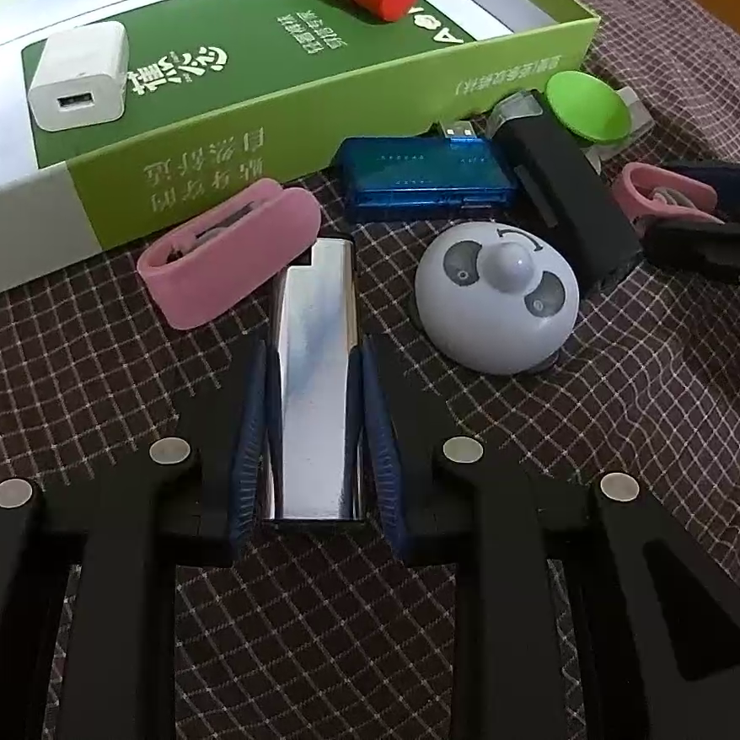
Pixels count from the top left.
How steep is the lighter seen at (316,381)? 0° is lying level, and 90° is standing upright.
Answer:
1°
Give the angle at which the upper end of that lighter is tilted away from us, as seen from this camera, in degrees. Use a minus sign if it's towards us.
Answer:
20
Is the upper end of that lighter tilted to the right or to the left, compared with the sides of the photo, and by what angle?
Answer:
Right by 1°
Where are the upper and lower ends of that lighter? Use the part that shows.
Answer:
(318,235) and (313,527)
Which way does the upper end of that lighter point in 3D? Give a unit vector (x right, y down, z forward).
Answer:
(-0.03, -0.94, 0.33)
